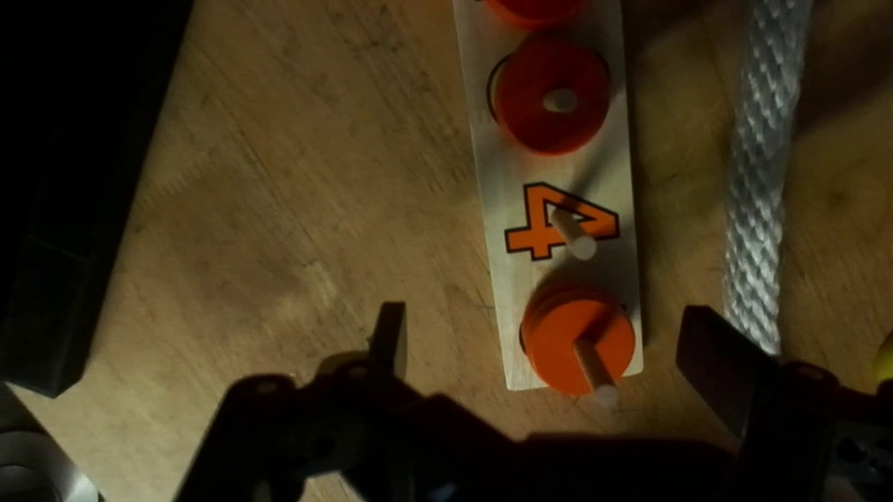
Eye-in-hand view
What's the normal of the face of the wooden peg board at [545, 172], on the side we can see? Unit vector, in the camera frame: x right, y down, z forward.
[-0.02, 0.25, -0.97]
